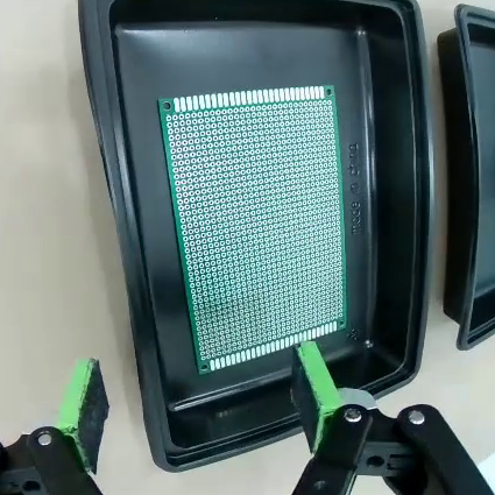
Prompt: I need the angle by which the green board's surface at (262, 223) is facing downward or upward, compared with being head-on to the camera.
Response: 12° downward

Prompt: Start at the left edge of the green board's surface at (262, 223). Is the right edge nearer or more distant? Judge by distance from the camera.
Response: More distant

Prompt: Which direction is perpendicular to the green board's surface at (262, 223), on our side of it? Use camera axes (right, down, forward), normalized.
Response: [0.41, 0.23, -0.88]

